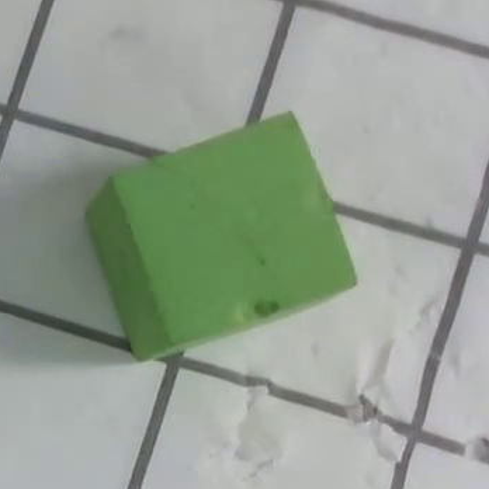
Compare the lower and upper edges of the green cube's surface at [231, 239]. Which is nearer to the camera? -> the lower edge
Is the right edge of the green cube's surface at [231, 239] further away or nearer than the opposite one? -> further away
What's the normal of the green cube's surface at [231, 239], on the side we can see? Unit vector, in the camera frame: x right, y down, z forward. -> x=0.24, y=-0.20, z=-0.95
